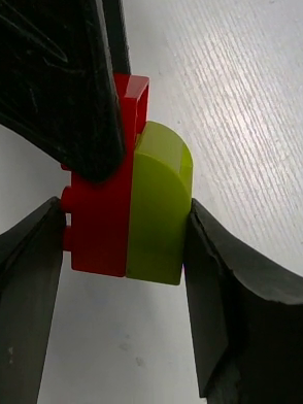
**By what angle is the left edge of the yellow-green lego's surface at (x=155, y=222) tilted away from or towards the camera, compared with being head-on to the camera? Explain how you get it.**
Normal (right, down, forward): [-0.09, 0.42, -0.90]
Result: 6° away from the camera.

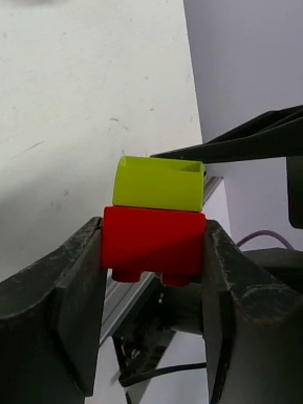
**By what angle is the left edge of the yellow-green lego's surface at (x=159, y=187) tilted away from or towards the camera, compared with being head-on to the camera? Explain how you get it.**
Normal (right, down, forward): [-0.03, -0.27, -0.96]
Result: 0°.

